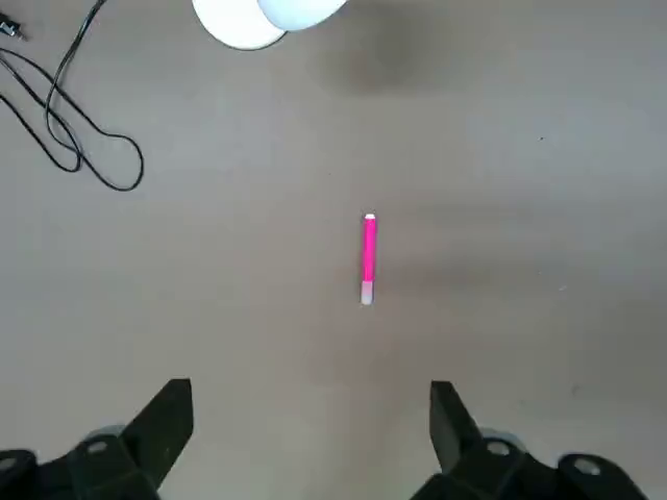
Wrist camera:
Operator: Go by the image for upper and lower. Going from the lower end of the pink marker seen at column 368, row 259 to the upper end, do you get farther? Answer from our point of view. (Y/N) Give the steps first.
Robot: Ends: upper column 370, row 214; lower column 366, row 304
Axis, lower to upper (right, down, forward): [0.02, -0.98, -0.19]
Result: N
